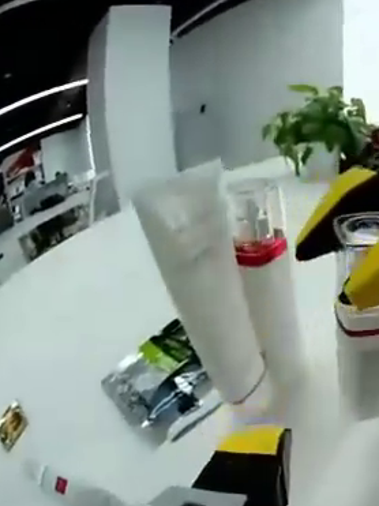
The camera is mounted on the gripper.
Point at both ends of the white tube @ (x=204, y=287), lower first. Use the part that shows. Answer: (x=249, y=399) and (x=175, y=170)
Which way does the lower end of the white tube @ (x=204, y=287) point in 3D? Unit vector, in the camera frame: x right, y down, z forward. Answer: x=0.28, y=0.91, z=0.31
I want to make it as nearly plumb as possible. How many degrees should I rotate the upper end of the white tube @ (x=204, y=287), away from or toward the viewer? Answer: turn it toward the viewer by 3°
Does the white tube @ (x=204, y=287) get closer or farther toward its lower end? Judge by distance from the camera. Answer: farther
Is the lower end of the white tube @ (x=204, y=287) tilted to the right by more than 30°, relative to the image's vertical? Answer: no
